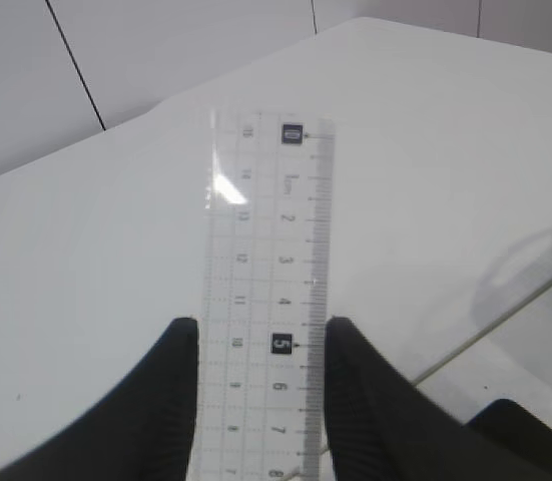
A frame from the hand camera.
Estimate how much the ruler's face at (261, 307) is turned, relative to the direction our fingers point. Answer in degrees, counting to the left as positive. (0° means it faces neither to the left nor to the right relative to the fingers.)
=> 0
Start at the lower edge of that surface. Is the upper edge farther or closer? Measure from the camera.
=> Closer.
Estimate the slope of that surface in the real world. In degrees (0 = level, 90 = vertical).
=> 56°.
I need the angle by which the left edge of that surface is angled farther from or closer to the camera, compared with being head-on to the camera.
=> Closer by 1°.
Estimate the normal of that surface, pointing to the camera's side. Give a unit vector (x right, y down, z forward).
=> [0.04, 0.10, -0.99]
